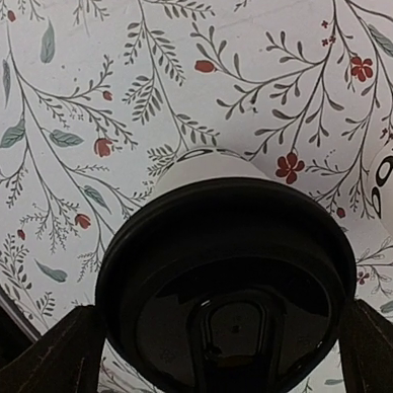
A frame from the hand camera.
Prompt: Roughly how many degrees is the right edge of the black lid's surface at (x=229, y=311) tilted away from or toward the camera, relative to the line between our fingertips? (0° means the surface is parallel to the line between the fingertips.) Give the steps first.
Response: Normal (right, down, forward): (0.04, 0.40, -0.92)
Line between the fingertips: (1.00, -0.02, -0.06)
Result: Away from the camera by 5 degrees.

